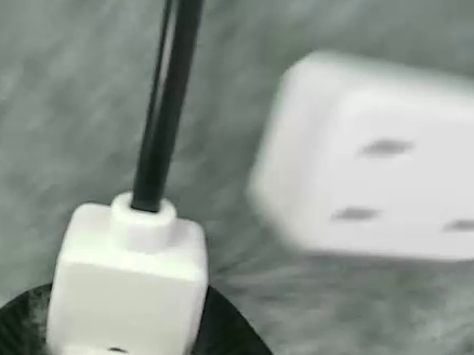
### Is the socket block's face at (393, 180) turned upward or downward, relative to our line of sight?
down

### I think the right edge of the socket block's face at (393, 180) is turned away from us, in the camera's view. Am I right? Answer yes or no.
yes

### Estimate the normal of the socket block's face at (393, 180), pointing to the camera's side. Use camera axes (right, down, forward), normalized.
[0.27, 0.41, -0.87]

